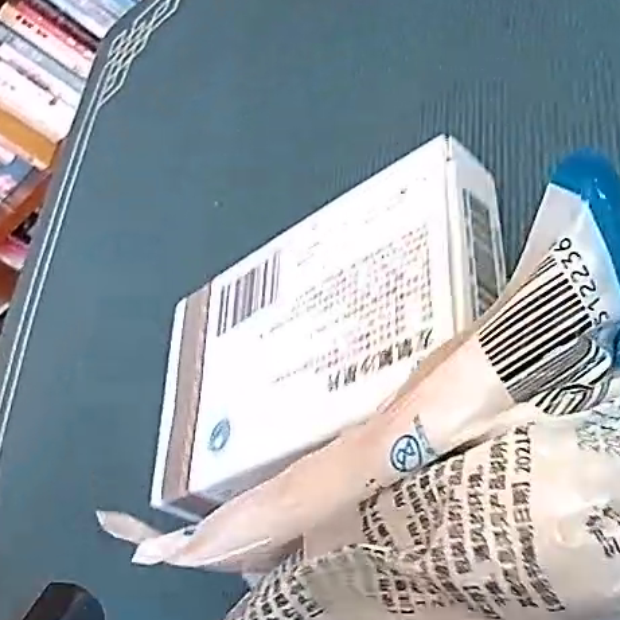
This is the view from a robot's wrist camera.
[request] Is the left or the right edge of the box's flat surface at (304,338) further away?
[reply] Left
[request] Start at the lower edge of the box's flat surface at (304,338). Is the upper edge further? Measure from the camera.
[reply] Yep
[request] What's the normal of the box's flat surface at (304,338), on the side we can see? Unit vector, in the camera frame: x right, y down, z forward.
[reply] x=-0.73, y=-0.41, z=-0.54
